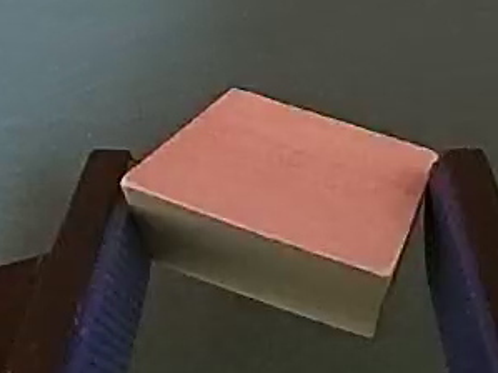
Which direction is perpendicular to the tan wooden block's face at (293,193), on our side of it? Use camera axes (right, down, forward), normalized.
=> x=0.08, y=-0.78, z=-0.62
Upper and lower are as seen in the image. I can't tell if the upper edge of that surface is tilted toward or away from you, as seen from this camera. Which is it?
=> away from me
